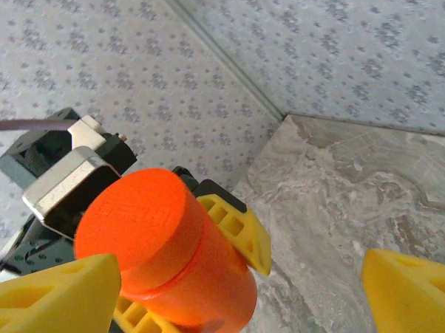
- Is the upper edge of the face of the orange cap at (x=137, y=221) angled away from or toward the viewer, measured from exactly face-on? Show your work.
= Normal (right, down, forward): [-0.26, -0.58, -0.77]
Result: Away from the viewer.
